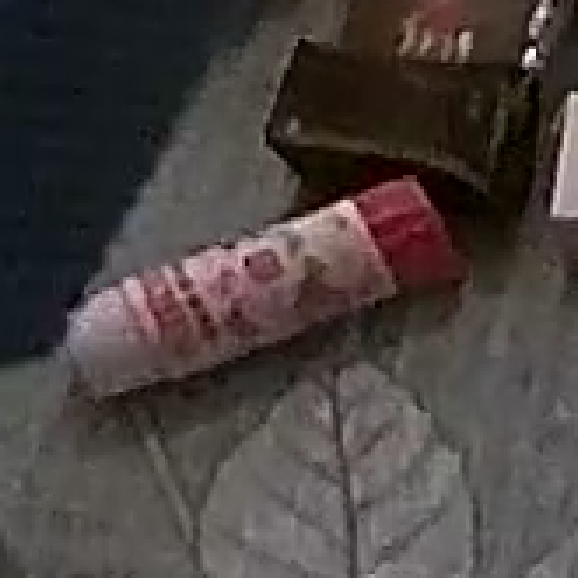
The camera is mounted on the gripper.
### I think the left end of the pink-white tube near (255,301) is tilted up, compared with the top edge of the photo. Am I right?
no

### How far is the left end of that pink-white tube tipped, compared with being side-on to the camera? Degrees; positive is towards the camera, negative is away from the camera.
1

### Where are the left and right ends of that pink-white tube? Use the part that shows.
(57,371) and (452,224)

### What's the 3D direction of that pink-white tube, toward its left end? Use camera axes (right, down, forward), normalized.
x=-0.91, y=0.42, z=-0.04

